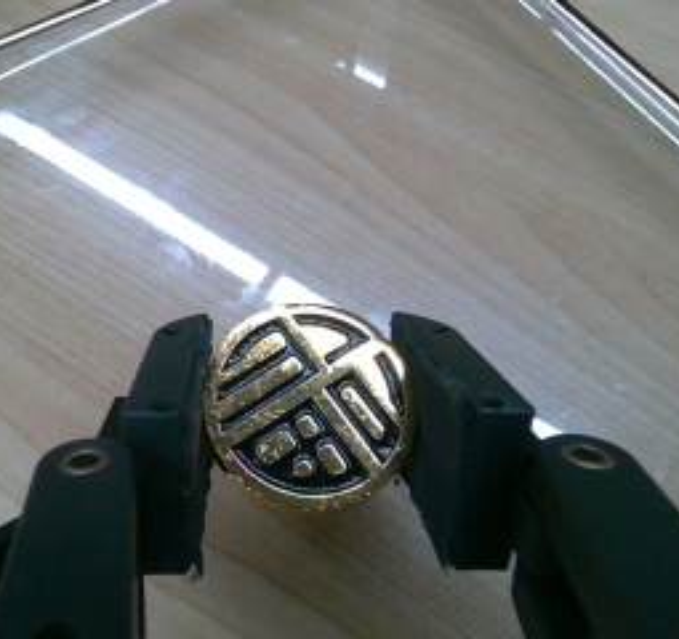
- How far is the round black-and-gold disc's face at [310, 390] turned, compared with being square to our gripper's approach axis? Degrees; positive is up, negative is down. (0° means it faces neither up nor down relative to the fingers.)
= 38
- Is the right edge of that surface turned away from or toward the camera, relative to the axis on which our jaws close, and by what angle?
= 4 deg toward
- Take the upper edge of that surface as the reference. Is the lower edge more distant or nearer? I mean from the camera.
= Nearer
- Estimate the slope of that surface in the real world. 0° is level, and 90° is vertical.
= 4 deg
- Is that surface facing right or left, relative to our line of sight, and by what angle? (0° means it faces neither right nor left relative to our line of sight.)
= 2 deg right
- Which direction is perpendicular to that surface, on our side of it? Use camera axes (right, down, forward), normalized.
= x=0.08, y=-0.35, z=-0.93
